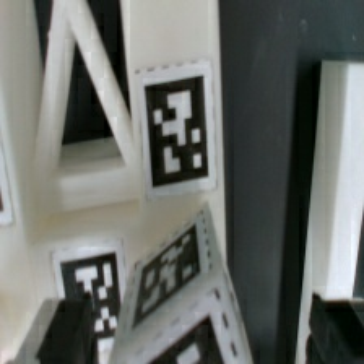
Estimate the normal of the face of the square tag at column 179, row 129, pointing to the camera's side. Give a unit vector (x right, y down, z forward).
[0.07, 0.28, -0.96]
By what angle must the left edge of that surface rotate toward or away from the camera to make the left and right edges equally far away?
Turn it 3 deg away from the camera
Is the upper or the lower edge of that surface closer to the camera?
Upper
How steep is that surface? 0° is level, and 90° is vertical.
1 deg
